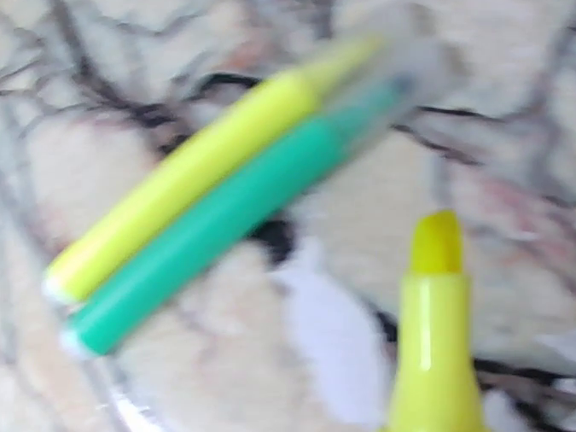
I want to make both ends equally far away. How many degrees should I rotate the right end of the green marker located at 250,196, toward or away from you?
turn it 7 deg away from me
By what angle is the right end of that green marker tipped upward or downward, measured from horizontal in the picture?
38 deg up
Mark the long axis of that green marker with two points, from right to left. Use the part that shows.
449,55 and 69,351
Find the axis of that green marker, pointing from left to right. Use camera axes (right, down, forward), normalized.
x=0.80, y=-0.60, z=-0.07
